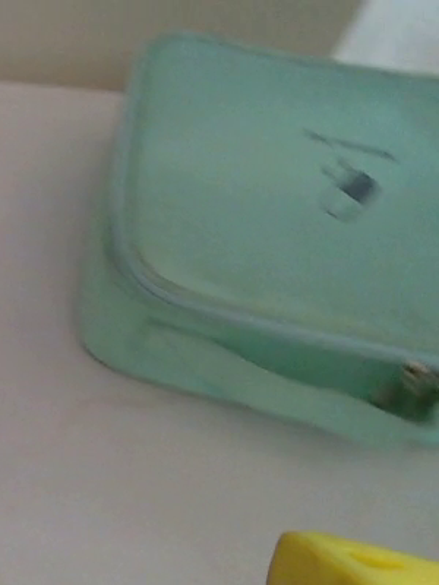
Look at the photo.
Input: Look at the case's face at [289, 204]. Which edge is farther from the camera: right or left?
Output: right
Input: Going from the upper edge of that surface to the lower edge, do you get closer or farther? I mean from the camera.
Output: closer
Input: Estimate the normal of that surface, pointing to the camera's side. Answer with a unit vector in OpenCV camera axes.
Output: [0.37, -0.54, -0.76]
